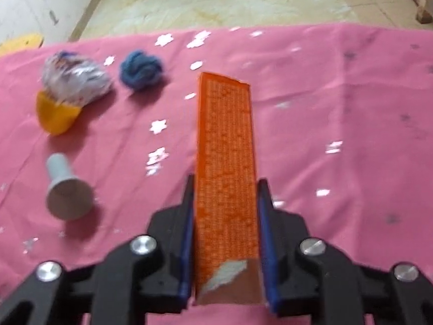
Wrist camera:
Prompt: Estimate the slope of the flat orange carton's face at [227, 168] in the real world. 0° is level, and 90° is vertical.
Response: 26°.

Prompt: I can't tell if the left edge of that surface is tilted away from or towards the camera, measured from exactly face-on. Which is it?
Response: Towards.

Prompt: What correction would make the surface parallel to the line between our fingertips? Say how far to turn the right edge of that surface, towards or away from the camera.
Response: Turn it 14° towards the camera.

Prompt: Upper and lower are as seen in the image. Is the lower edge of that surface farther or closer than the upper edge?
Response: Closer.

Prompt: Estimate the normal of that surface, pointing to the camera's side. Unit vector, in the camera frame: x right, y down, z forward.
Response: x=0.22, y=-0.38, z=-0.90

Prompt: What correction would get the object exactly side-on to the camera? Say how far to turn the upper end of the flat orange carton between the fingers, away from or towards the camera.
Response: Turn it 20° towards the camera.

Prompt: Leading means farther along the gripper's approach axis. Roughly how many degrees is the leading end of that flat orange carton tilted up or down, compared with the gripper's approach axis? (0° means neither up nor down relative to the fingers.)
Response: 45° up.

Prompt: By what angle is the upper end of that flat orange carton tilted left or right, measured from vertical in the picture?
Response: 1° left.

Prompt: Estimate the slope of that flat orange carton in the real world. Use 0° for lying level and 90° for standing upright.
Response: 12°.

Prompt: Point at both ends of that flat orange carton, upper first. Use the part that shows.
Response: [222, 72] and [228, 305]

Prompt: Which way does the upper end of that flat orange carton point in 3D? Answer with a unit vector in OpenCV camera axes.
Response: x=-0.01, y=-0.93, z=0.37

